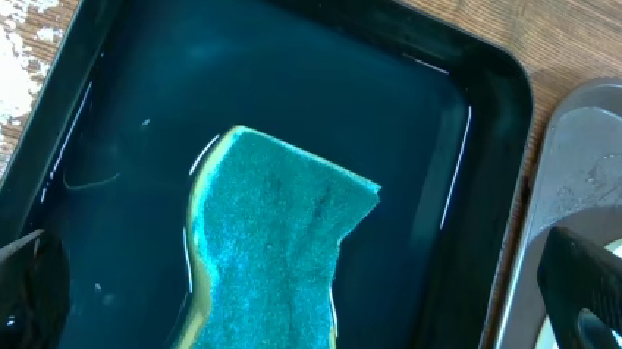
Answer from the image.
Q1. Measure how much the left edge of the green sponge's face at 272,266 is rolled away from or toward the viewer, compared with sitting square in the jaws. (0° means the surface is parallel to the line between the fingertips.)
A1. 20 degrees toward.

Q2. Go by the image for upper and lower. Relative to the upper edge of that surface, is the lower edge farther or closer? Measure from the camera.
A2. Farther.

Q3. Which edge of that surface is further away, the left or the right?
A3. Right.

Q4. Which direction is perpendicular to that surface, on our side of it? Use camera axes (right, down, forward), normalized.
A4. [0.36, 0.08, -0.93]

